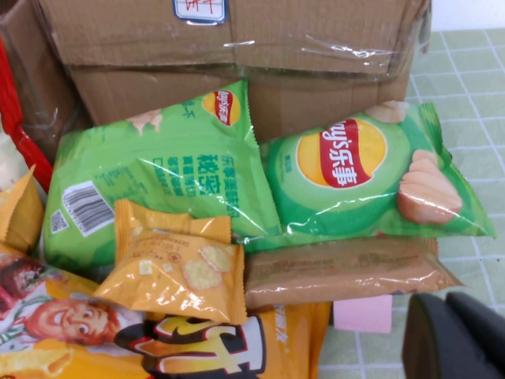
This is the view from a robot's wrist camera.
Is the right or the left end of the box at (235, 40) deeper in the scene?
Left

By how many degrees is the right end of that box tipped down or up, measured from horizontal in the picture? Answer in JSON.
{"direction": "none", "degrees": 0}

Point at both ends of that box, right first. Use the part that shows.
(424, 39) and (43, 39)

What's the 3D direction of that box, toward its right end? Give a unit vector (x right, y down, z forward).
(0.98, 0.06, -0.18)

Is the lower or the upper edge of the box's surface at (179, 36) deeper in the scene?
Lower

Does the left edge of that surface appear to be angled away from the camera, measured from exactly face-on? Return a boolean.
True

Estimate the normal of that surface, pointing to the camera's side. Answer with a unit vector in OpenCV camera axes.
(-0.18, 0.75, -0.64)

